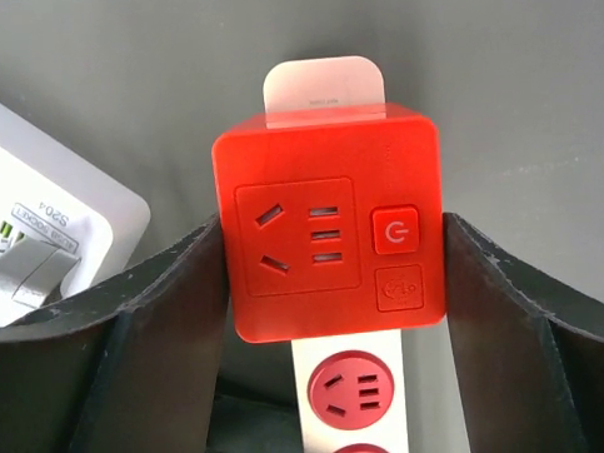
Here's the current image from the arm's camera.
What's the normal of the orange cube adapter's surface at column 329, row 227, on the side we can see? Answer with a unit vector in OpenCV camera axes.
(-0.07, 0.25, -0.97)
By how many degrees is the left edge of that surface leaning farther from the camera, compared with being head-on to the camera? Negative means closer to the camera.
1
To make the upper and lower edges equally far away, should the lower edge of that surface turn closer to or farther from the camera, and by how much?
Turn it 15 degrees closer to the camera
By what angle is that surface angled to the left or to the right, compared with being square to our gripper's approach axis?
1 degree to the right
